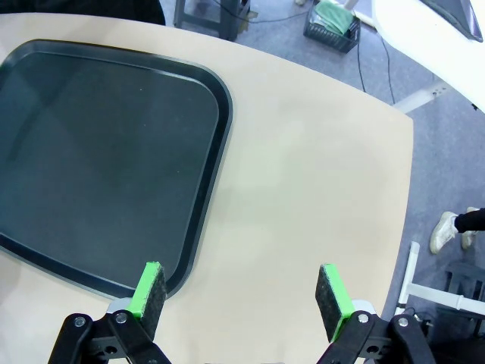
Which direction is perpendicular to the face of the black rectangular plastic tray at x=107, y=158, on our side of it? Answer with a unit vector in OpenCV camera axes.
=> [0.15, -0.12, -0.98]
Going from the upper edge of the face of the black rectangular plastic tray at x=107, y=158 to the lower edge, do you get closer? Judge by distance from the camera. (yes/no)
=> Yes
